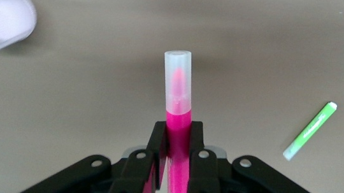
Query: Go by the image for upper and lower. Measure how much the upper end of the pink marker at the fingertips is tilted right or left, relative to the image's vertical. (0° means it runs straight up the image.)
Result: 1° right
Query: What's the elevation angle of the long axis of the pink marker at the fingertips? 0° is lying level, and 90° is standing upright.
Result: 14°
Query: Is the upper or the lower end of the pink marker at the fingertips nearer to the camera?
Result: the upper end
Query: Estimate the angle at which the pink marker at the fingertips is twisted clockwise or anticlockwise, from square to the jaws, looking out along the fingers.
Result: 3° clockwise
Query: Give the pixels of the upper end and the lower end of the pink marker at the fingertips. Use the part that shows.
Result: (180, 51) and (177, 192)
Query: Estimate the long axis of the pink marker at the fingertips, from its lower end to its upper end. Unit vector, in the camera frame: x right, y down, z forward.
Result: (0.01, -0.96, -0.30)
